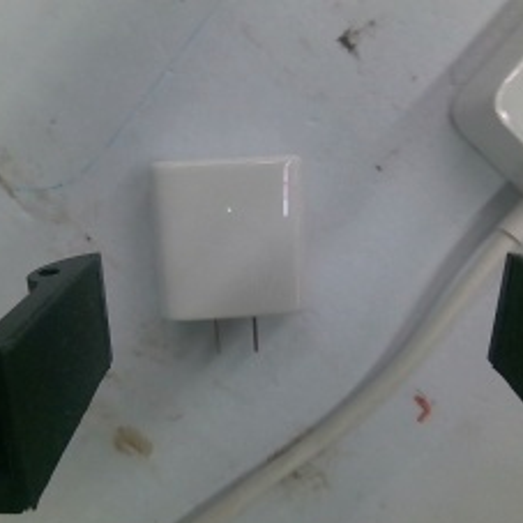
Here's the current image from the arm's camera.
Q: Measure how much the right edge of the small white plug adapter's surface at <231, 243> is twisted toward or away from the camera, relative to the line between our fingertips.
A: 2° away from the camera
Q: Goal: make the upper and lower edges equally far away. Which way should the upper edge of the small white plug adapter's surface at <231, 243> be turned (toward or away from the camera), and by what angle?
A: Turn it 5° away from the camera
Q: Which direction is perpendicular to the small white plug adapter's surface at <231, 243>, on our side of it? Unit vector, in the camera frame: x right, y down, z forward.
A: (0.05, 0.13, -0.99)
